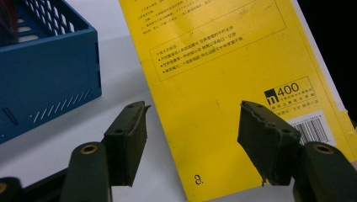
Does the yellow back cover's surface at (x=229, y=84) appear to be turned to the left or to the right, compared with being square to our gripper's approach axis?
Left
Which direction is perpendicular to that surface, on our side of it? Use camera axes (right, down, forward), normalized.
x=-0.23, y=-0.04, z=-0.97
